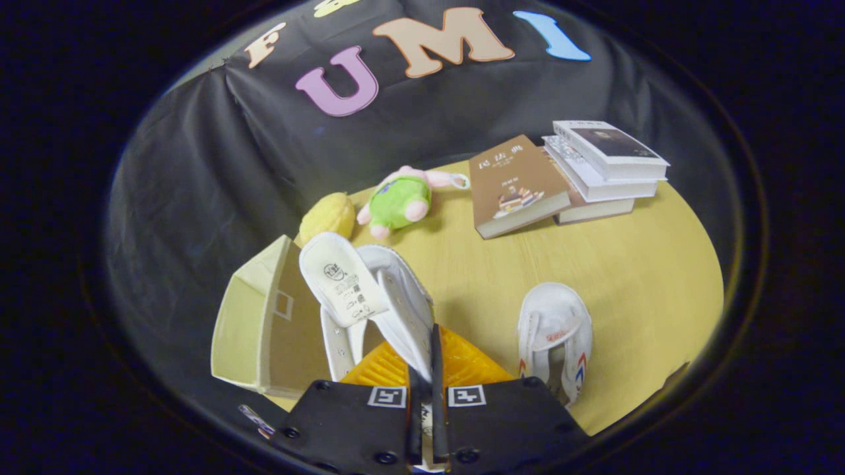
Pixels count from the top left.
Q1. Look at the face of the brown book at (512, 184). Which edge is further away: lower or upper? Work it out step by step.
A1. Normal (right, down, forward): [-0.65, -0.55, -0.52]
Result: Upper.

